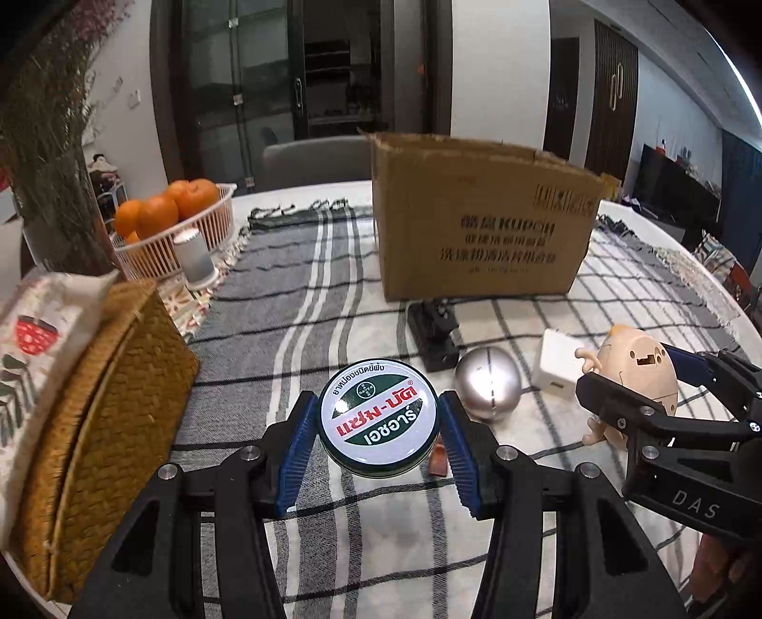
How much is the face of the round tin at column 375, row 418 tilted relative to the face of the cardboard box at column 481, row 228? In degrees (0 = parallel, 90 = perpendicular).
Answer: 82 degrees.
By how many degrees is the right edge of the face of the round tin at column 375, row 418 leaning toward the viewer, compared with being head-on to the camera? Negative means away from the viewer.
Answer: 3
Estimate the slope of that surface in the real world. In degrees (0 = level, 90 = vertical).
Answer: 8 degrees.
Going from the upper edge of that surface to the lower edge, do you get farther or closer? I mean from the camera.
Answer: Closer.
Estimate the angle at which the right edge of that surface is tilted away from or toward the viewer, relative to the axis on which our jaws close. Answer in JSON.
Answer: {"direction": "toward", "degrees": 4}
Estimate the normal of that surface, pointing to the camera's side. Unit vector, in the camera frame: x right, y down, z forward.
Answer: (-0.04, -0.67, -0.74)
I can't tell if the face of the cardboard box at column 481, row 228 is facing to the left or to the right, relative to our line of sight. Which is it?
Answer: Right.
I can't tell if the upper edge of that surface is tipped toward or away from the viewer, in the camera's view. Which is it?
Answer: Toward.
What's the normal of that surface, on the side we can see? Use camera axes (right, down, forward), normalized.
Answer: (0.07, 0.64, -0.76)
